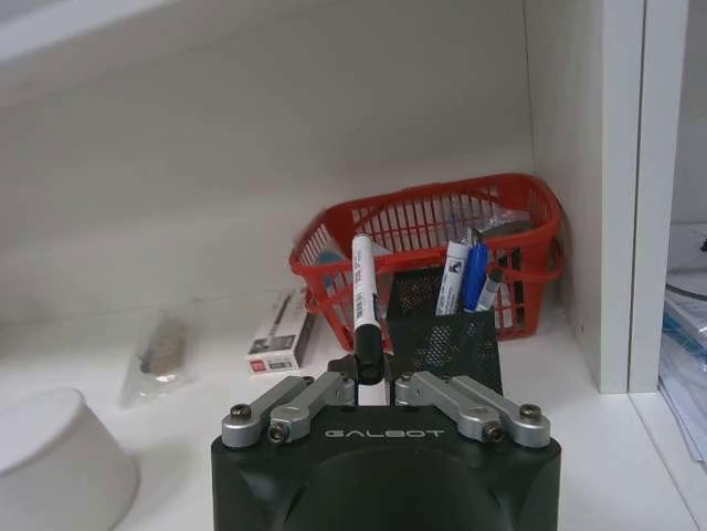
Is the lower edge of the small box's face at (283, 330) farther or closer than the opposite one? closer
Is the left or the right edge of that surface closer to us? the right edge
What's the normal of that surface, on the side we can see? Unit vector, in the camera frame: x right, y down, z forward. x=-0.24, y=-0.87, z=-0.43
